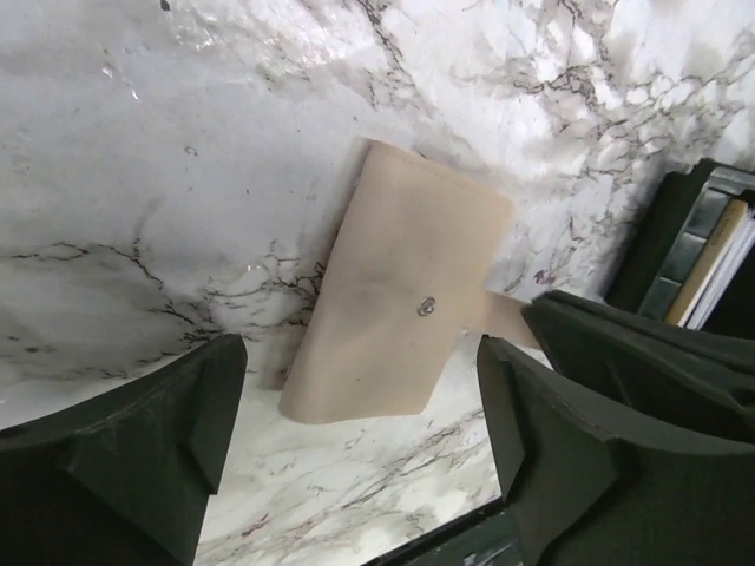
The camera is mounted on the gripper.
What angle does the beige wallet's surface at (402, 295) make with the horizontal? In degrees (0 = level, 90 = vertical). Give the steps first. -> Normal (right, down, forward): x=0.49, y=0.38, z=-0.79
Up: x=0.59, y=0.43, z=-0.69
Result: 9°
